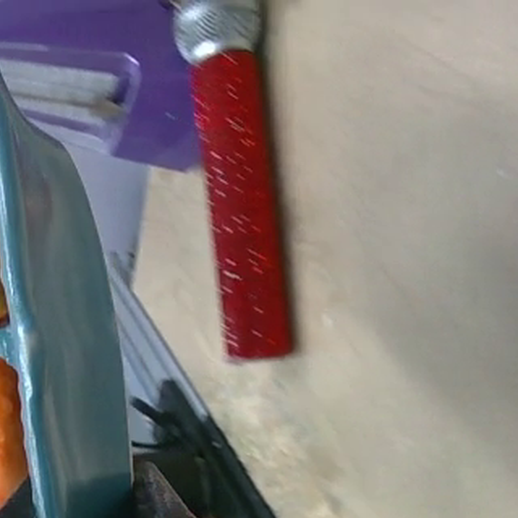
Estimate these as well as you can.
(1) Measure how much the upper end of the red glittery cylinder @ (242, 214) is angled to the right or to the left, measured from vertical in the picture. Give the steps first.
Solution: Ends: upper (222, 53); lower (260, 359)
Result: Left by 7°.
